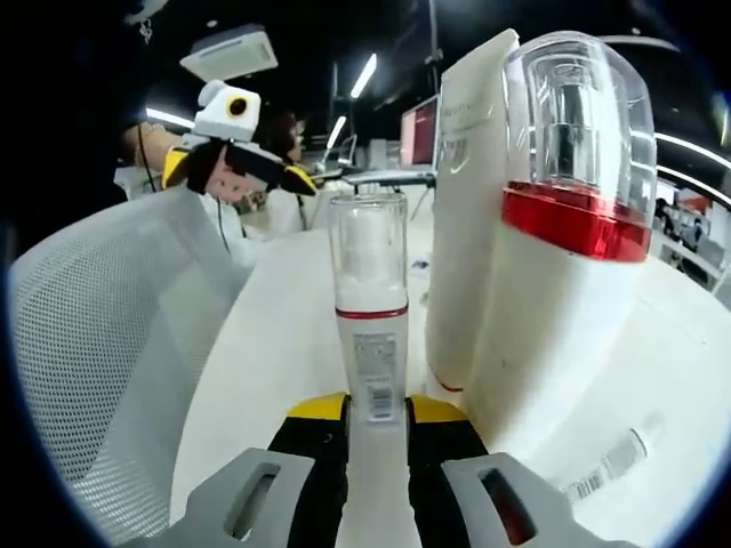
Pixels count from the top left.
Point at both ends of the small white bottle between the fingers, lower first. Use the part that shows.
378,422 and 366,194
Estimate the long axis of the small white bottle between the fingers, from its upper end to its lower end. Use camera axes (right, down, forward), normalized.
[0.05, 0.95, 0.29]
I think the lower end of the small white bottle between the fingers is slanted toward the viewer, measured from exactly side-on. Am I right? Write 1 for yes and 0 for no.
0
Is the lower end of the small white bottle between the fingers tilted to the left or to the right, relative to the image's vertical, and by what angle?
3° to the right
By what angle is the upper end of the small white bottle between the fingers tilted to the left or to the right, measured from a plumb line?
0°
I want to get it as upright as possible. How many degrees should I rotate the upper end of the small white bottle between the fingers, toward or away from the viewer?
Turn it 7° toward the viewer
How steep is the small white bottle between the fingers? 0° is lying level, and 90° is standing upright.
83°
